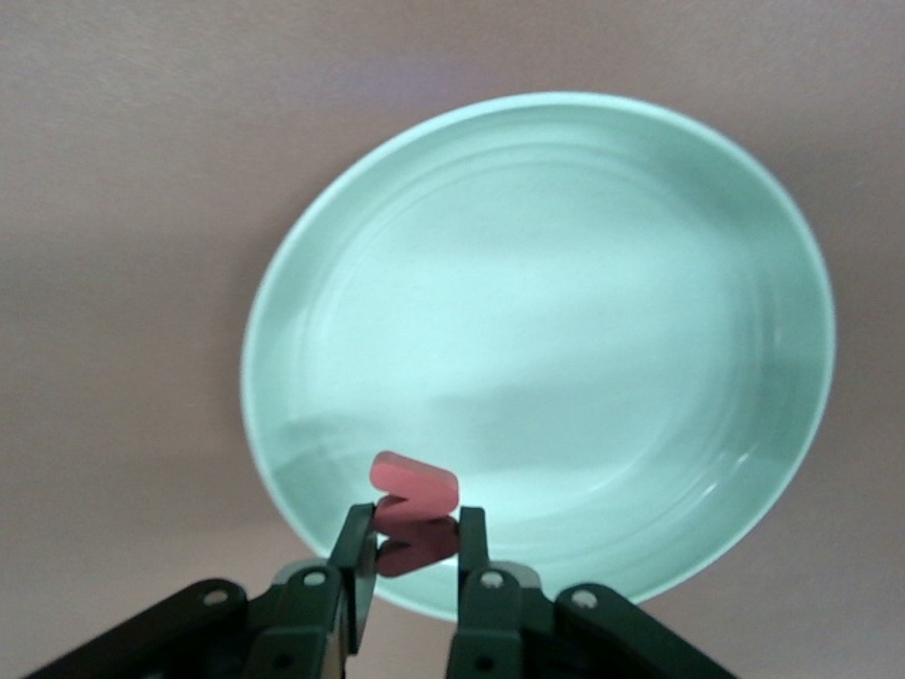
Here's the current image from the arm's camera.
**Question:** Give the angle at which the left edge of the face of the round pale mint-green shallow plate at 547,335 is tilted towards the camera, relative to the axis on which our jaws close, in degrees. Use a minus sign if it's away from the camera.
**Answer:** 2

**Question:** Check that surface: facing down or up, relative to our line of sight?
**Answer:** down

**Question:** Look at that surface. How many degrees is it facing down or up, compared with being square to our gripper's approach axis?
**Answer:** 16° down

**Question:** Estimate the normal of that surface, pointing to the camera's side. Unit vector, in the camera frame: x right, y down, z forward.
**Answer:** [0.03, 0.37, -0.93]

